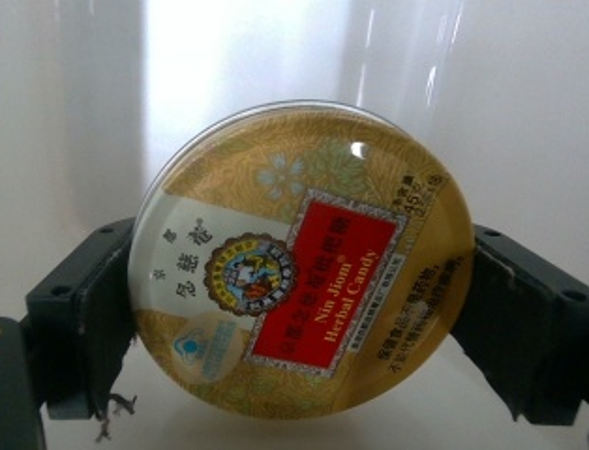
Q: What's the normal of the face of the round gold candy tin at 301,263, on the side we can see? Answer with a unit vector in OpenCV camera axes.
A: (0.16, 0.35, -0.92)
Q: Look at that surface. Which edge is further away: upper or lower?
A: lower
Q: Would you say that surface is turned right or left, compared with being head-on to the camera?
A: right
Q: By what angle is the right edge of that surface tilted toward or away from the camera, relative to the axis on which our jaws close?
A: 3 deg away
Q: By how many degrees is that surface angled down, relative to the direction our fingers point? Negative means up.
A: 3
